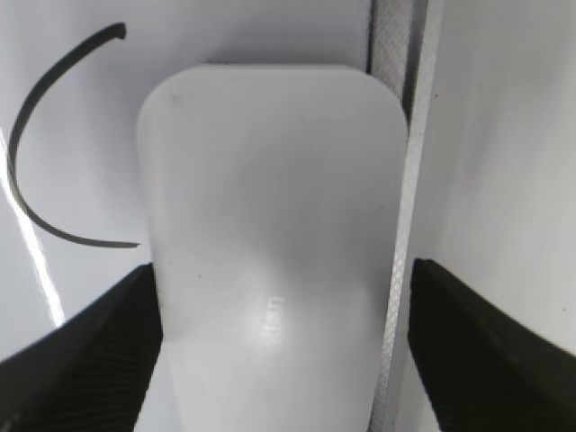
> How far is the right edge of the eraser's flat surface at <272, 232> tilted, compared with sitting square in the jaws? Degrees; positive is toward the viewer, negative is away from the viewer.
-2
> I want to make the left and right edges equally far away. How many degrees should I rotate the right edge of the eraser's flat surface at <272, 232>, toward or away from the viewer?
turn it toward the viewer by 2°
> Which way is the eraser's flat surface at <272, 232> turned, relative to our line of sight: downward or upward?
down
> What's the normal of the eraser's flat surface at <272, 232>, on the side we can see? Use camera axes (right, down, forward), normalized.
[0.06, 0.43, -0.90]
